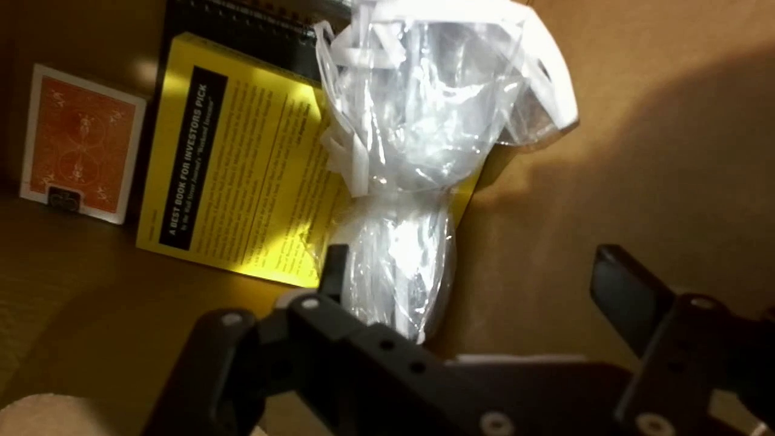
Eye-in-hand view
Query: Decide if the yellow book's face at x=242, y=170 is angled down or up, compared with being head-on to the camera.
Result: down
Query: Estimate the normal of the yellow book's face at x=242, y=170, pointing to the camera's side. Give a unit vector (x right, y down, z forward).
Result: (0.16, 0.37, -0.92)
